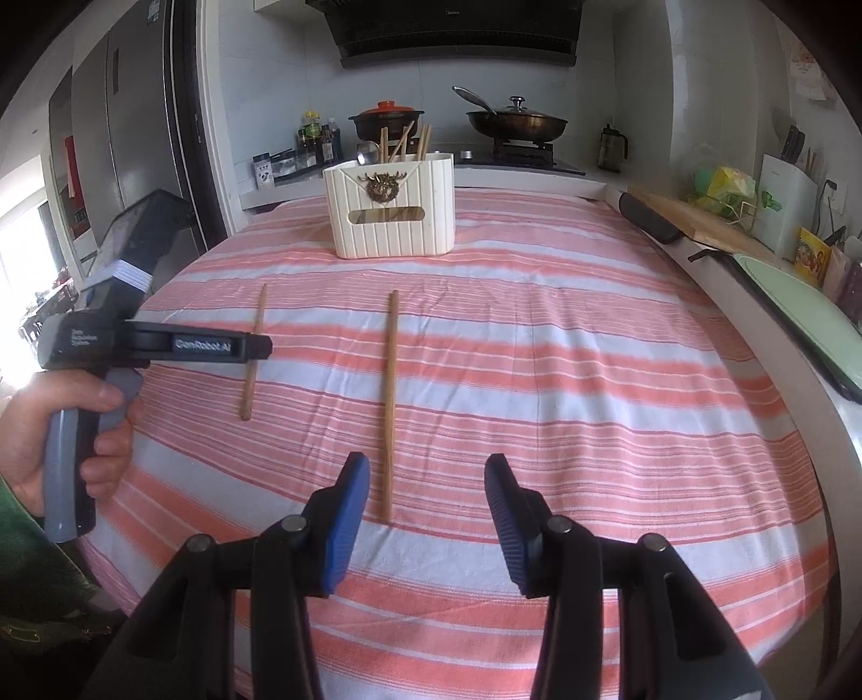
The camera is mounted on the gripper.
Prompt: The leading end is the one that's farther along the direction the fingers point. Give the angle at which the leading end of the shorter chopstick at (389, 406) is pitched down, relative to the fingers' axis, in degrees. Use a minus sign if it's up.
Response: -26

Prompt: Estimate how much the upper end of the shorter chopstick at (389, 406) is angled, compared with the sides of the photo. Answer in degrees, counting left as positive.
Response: -2

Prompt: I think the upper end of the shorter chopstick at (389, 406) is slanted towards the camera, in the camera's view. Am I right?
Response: nope

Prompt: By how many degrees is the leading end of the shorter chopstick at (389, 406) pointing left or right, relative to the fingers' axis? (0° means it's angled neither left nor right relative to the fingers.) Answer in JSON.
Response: {"direction": "left", "degrees": 3}

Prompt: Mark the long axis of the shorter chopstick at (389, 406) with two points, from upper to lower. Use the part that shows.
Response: (394, 289) and (388, 523)

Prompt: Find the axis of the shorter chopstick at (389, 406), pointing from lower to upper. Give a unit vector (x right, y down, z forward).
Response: x=-0.07, y=-0.60, z=0.80

